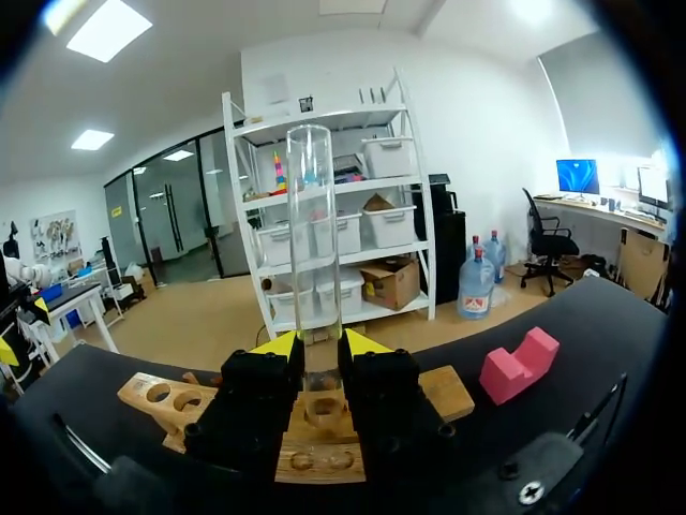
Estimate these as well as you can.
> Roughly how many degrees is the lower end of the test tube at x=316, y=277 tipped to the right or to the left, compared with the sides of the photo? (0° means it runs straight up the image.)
3° right
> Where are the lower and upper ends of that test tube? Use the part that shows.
x=325, y=428 and x=311, y=124
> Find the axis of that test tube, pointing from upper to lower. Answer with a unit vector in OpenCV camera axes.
[0.06, 0.99, -0.08]
